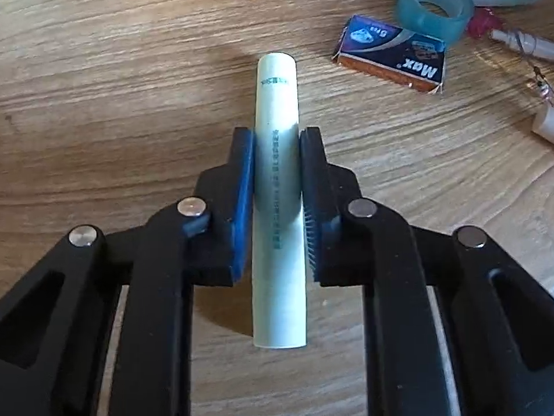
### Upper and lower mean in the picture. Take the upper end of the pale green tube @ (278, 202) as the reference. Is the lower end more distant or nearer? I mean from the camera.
nearer

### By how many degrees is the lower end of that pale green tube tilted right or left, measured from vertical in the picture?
right by 1°

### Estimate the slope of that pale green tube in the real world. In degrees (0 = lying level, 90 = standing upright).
3°

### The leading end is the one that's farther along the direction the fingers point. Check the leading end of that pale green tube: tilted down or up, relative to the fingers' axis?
up

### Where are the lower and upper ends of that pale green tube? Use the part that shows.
(281, 348) and (275, 53)

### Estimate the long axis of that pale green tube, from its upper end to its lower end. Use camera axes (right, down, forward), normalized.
[0.02, 0.98, -0.21]

